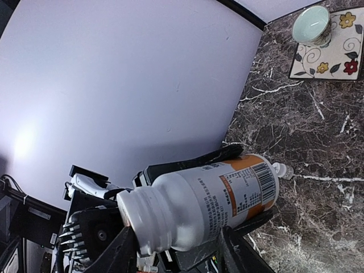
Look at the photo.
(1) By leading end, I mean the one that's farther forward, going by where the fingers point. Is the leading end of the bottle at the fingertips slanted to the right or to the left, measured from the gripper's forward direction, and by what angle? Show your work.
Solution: Ends: right (276, 173); left (124, 227)
Axis, left to right (right, down, forward): x=0.89, y=-0.16, z=0.42
Fingers: x=-0.02, y=-0.43, z=0.90
Result: 64° right
